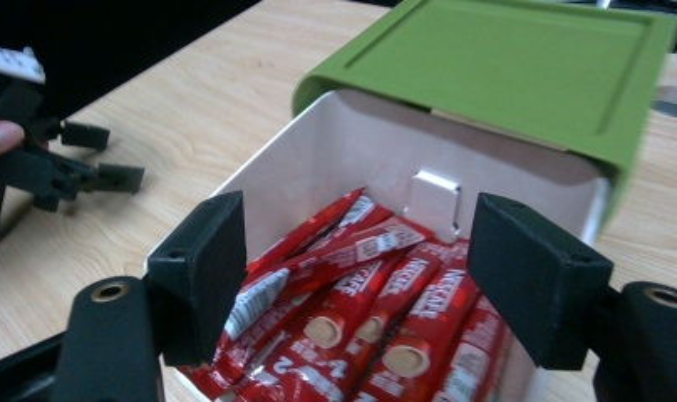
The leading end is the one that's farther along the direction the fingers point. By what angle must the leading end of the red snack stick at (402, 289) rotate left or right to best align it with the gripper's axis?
Turn it left by 38°.
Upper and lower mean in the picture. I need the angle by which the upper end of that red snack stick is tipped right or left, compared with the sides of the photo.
Right by 37°.
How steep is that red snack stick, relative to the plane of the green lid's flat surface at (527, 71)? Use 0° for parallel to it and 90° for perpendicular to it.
16°.
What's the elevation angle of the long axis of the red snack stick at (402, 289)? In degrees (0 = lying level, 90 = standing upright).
17°.
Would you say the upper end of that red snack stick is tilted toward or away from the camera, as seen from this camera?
Away.
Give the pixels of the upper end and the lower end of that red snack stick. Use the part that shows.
(440, 238) and (363, 341)
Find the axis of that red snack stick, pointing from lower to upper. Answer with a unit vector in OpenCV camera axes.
(0.57, -0.44, 0.70)
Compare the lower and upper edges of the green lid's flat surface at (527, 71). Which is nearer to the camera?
Lower.
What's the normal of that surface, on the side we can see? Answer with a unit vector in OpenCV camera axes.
(-0.08, -0.67, -0.74)
